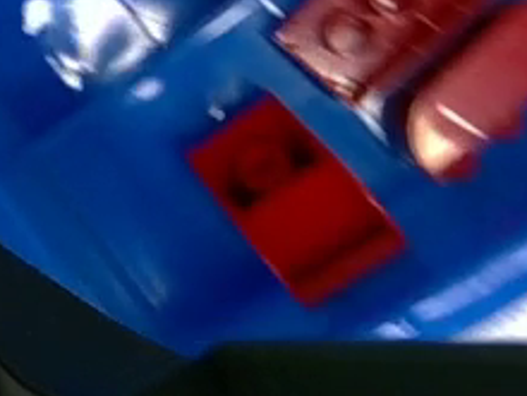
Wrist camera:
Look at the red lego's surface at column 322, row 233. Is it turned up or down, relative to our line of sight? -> Down.
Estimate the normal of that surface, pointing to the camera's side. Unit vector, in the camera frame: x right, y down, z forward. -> x=0.06, y=0.15, z=-0.99
